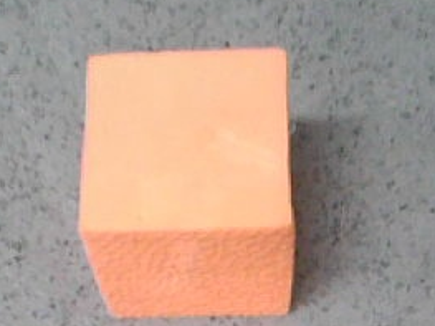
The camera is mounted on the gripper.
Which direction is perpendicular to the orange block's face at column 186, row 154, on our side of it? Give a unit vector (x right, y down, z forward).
x=-0.03, y=-0.57, z=-0.82
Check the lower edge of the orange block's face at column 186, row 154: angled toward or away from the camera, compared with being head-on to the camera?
Toward the camera
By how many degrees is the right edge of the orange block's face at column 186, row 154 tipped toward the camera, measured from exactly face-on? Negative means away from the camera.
5
